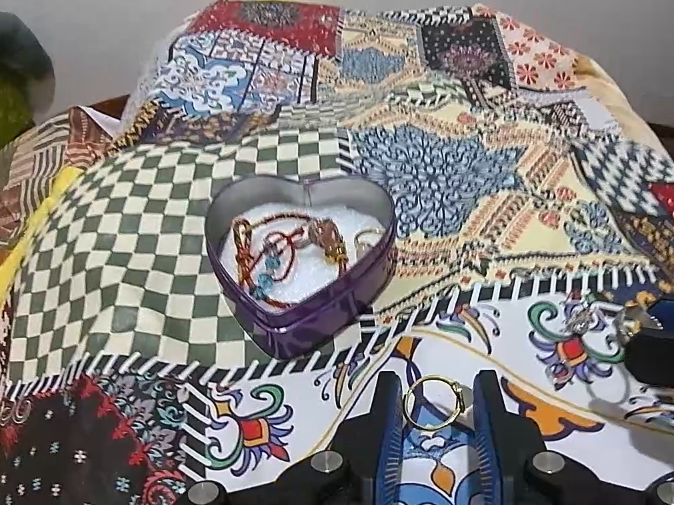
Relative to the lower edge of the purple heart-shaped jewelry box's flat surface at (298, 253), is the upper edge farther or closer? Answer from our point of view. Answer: Farther.
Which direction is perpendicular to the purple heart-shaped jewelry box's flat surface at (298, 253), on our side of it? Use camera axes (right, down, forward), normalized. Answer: [-0.02, -0.67, -0.75]
